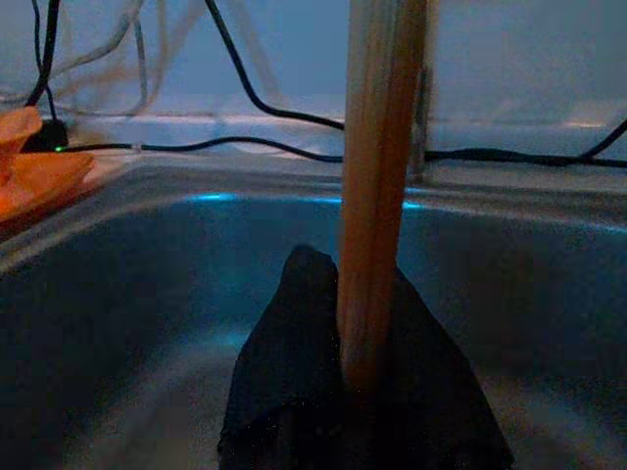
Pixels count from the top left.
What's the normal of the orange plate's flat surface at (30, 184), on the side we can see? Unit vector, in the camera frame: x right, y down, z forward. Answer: x=0.40, y=-0.54, z=-0.74
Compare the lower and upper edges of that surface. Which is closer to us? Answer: lower
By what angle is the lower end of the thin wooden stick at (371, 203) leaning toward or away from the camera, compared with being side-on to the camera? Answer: 7° away
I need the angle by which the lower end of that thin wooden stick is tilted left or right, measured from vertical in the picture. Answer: 4° left
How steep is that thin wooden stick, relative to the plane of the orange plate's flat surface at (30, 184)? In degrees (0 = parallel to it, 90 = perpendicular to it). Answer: 43°
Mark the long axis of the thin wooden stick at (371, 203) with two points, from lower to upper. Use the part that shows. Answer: (357, 391) and (386, 0)
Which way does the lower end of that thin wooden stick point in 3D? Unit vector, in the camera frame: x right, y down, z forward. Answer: x=-0.05, y=0.98, z=0.18
